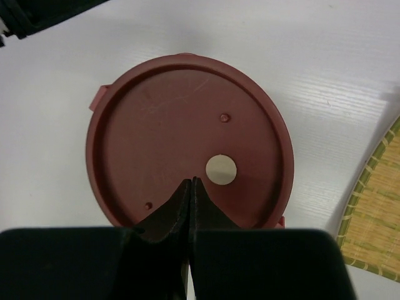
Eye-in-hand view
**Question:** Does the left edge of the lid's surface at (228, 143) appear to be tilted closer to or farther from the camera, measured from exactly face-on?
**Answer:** farther from the camera

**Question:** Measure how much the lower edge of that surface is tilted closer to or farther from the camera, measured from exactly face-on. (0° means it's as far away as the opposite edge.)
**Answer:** 8° farther from the camera

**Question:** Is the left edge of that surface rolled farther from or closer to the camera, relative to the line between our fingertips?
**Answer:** farther from the camera

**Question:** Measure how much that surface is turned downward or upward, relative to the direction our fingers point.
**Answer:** 40° upward

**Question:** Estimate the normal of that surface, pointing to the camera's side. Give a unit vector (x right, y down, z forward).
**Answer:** (-0.28, 0.16, -0.94)

